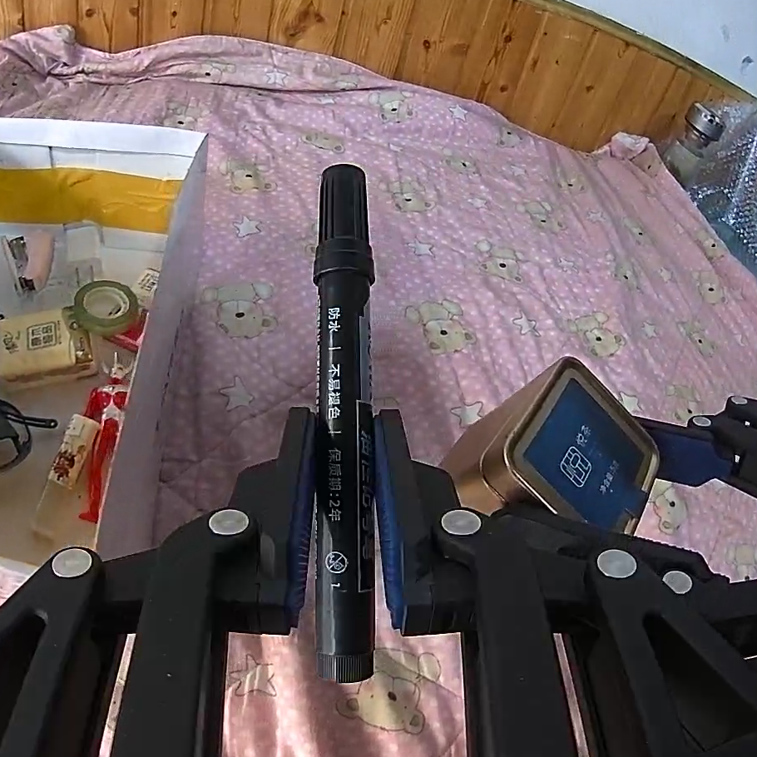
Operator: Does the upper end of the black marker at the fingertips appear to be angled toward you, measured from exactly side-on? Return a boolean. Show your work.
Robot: Ends: upper <343, 165>; lower <344, 682>
Axis, lower to upper (right, down, forward): [-0.02, -0.97, 0.22]
Result: false
